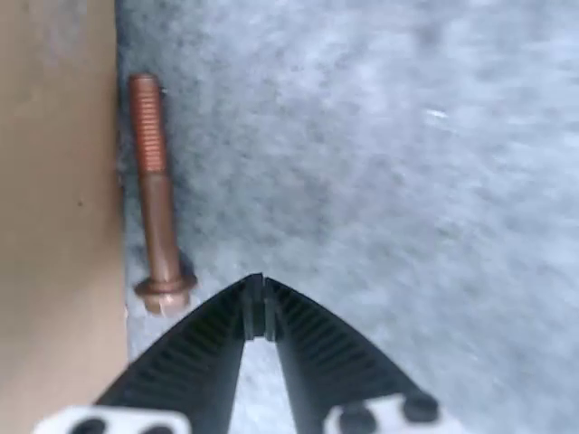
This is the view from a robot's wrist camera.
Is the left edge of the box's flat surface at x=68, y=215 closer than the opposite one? yes
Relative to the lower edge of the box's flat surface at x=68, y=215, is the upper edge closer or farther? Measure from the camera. closer
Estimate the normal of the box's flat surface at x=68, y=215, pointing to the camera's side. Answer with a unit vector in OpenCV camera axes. [0.98, 0.18, -0.05]
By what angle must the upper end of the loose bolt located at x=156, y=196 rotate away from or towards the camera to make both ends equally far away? turn it away from the camera by 12 degrees
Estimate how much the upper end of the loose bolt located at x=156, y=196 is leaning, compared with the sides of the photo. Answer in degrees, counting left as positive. 8
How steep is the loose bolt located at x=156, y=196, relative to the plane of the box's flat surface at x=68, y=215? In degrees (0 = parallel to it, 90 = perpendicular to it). 12 degrees
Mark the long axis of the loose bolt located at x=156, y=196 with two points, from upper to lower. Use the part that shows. x=139, y=74 and x=172, y=311
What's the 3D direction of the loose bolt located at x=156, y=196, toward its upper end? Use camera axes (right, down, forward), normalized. [-0.05, -0.96, -0.26]
